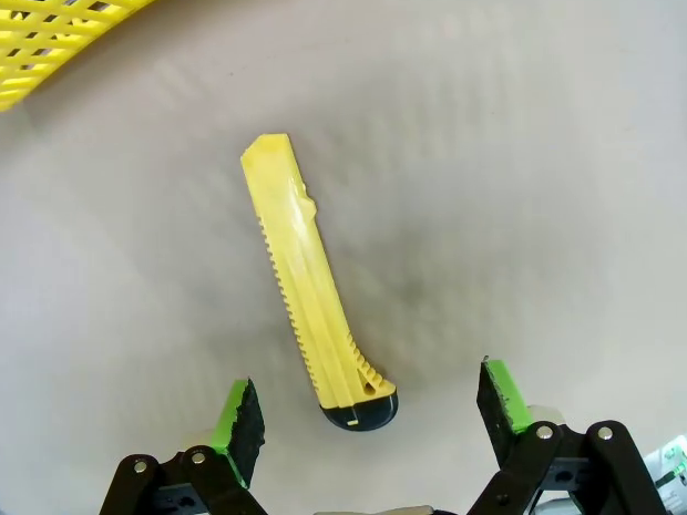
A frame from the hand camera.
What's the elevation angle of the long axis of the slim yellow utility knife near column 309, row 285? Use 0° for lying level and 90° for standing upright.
3°.
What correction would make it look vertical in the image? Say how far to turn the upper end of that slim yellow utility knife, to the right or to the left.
Turn it to the right by 18°.
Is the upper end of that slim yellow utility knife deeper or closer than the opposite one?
Closer.
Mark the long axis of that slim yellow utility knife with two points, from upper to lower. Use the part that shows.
column 261, row 135 and column 361, row 434
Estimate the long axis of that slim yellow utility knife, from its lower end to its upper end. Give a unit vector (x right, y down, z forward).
(-0.28, -0.94, -0.21)
